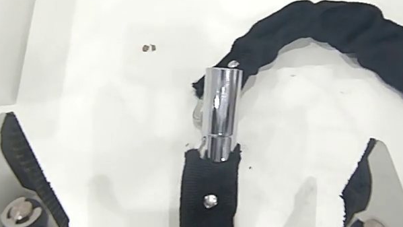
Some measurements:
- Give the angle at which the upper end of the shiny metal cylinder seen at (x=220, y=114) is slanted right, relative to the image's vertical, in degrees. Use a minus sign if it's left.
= 4
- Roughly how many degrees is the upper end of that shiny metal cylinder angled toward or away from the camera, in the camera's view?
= 0 deg
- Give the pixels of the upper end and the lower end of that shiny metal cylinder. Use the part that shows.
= (x=223, y=67) and (x=216, y=161)
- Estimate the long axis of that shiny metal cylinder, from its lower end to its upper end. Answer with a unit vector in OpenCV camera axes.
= [0.07, -1.00, -0.01]
